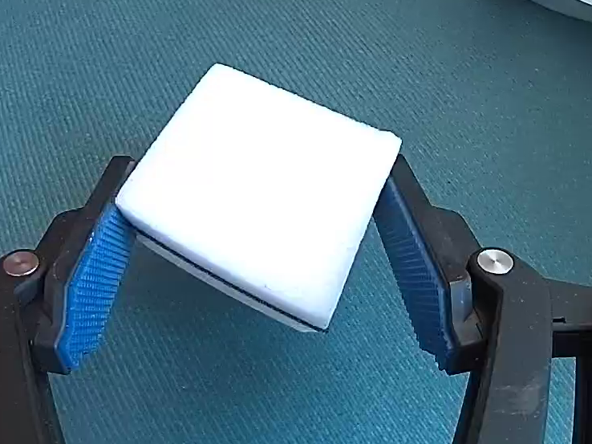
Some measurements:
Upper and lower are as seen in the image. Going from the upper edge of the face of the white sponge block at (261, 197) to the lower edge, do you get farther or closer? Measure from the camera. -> closer
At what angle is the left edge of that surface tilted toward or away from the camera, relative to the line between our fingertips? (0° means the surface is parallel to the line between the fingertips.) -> toward the camera by 3°
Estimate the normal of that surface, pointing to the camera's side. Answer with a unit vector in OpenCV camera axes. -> x=0.12, y=-0.27, z=-0.96
